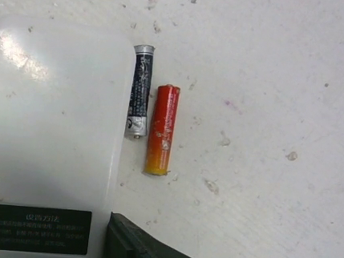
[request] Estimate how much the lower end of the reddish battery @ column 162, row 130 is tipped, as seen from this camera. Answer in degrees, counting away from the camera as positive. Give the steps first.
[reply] Ends: lower column 156, row 174; upper column 168, row 85
Axis, upper to lower (right, down, forward): x=-0.11, y=0.99, z=-0.08
Result: -4
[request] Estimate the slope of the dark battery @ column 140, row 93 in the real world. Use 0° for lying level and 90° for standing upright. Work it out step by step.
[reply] Ends: lower column 134, row 138; upper column 146, row 45
Axis, upper to lower (right, down, forward): x=-0.12, y=0.99, z=-0.05
Up: x=0.39, y=-0.02, z=-0.92
Result: 1°
